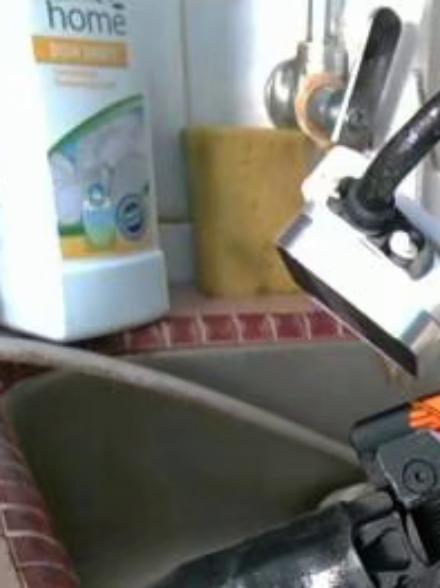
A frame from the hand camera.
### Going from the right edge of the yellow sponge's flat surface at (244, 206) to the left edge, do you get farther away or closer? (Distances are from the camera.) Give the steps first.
Normal (right, down, forward): (0.30, 0.19, -0.94)
Result: Closer.

